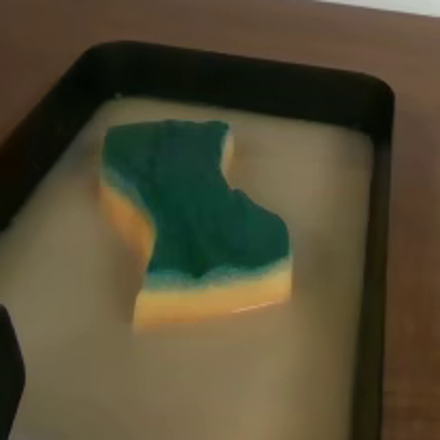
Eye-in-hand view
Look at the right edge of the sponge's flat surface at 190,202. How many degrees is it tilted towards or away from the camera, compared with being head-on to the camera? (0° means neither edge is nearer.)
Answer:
2° towards the camera
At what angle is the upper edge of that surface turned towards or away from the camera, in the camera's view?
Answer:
50° away from the camera
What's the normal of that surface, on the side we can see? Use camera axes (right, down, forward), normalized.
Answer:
x=0.00, y=-0.75, z=-0.66
